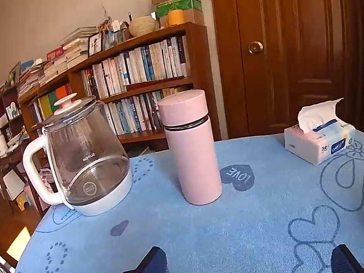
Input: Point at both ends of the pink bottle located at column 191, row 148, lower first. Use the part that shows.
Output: column 206, row 204 and column 179, row 92
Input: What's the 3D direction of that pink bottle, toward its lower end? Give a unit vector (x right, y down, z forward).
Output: x=0.24, y=0.89, z=0.39
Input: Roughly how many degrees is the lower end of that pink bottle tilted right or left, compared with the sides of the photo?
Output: 14 deg right
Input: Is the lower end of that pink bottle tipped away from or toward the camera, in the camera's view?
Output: Away from the camera
